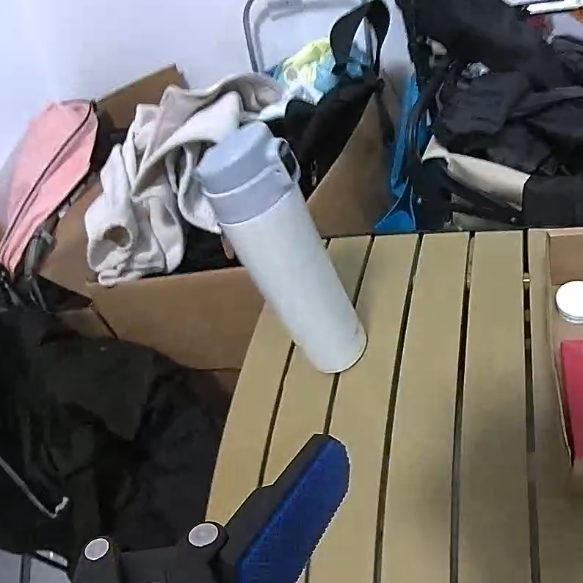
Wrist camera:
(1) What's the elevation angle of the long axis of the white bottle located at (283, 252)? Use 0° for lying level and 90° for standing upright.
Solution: 89 degrees
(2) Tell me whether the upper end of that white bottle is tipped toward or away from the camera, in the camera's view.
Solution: Toward
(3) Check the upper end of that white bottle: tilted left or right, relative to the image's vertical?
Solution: Left
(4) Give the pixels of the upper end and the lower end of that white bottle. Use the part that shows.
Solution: (230, 133) and (347, 368)
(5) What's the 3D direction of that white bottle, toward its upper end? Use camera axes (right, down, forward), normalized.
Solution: x=-0.38, y=-0.64, z=-0.66
